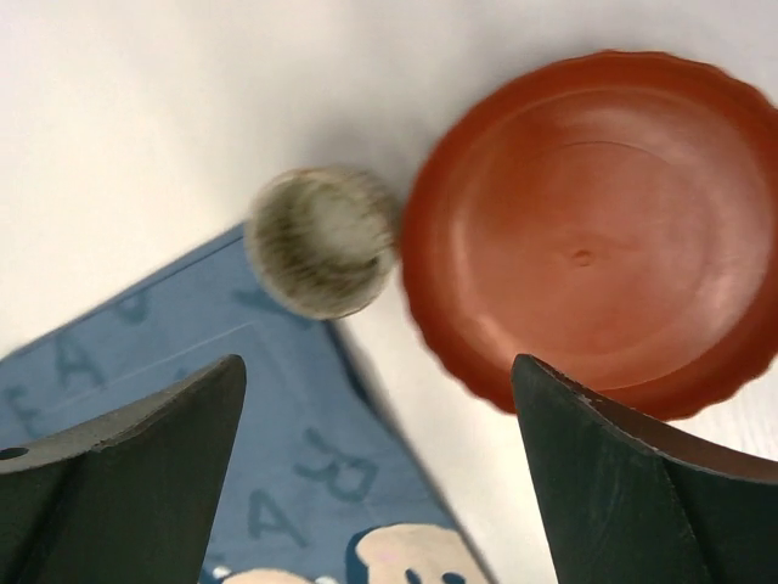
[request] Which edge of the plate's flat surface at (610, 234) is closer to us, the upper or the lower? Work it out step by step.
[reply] Normal (right, down, forward): x=-0.28, y=0.38, z=-0.88
Result: Upper.
